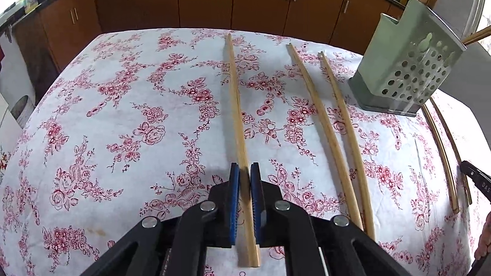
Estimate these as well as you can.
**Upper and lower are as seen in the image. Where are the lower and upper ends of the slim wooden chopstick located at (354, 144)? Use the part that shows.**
(370, 241) and (320, 52)

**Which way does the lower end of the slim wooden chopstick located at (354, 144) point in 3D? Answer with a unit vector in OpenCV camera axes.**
x=-0.07, y=0.83, z=-0.55

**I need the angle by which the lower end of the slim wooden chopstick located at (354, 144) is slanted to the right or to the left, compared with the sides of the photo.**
15 deg to the right

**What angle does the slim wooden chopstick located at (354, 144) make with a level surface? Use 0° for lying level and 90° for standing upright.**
0 deg

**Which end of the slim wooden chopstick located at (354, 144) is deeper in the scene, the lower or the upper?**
the upper end

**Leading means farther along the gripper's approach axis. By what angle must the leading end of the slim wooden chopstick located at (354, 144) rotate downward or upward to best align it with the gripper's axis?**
turn it 36 deg downward

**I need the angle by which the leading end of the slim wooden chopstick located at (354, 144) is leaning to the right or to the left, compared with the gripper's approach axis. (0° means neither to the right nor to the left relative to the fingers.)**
5 deg to the right

